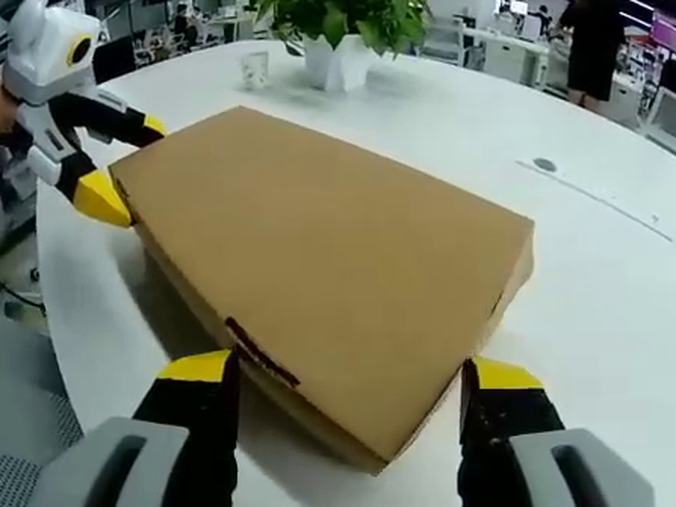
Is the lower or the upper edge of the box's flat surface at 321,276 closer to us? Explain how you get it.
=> Normal (right, down, forward): x=-0.02, y=-0.69, z=-0.72
Result: lower
